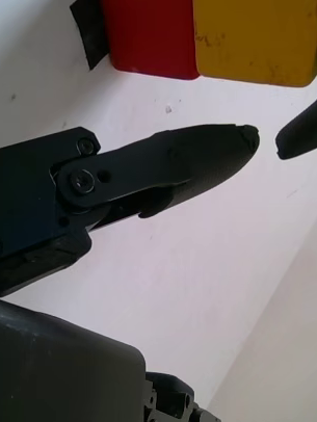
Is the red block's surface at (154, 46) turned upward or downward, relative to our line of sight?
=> Down
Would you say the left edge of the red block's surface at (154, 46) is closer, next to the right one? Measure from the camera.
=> No
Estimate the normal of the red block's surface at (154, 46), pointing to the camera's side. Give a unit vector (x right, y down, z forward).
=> (-0.54, 0.58, -0.61)
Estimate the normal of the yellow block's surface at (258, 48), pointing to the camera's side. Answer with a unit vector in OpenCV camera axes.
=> (-0.49, 0.64, -0.59)
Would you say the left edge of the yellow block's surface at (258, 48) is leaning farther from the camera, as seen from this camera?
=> Yes
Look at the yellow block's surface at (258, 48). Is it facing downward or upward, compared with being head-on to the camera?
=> Down
